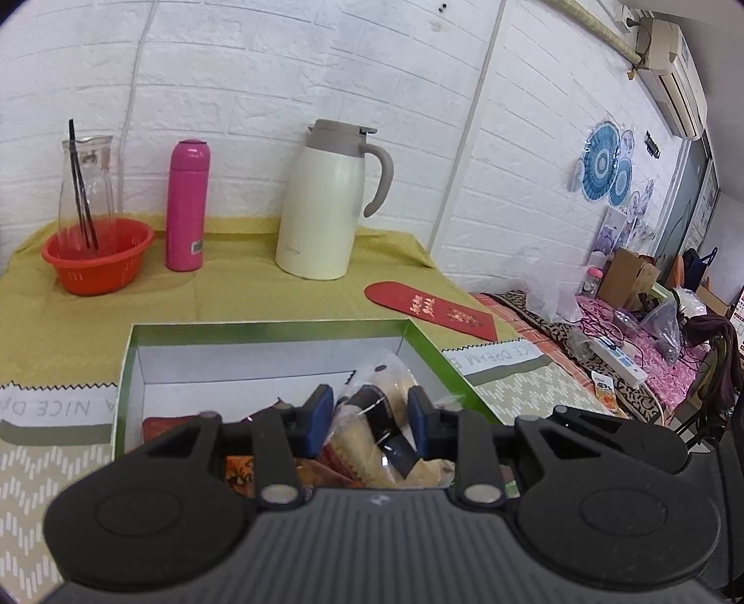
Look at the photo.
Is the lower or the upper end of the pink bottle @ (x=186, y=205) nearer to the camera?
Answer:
the upper end
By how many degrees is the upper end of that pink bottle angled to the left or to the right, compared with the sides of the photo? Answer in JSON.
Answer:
{"direction": "right", "degrees": 5}
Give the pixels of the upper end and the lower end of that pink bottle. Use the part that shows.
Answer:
(x=194, y=139) and (x=183, y=272)
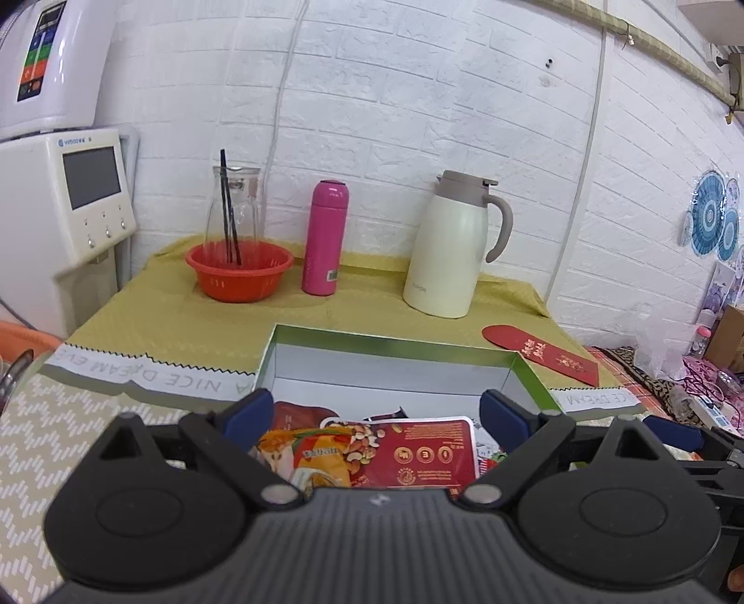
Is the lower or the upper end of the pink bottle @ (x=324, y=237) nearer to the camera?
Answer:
the upper end
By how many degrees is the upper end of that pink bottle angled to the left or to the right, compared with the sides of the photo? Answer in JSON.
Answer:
{"direction": "right", "degrees": 6}
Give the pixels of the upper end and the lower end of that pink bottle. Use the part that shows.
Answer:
(x=331, y=179) and (x=318, y=296)
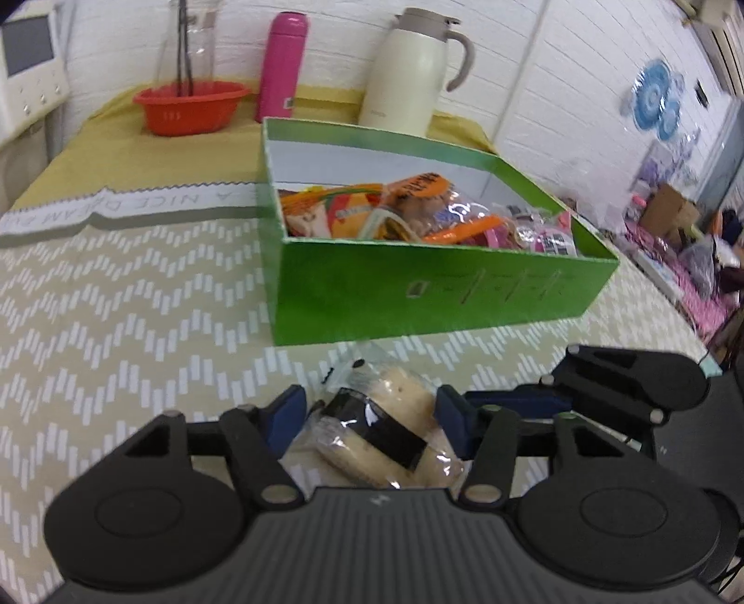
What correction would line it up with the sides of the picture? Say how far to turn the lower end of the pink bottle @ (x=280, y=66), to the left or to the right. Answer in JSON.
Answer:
{"turn": "right", "degrees": 10}
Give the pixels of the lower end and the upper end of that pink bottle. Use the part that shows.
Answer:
(x=272, y=123) and (x=292, y=12)
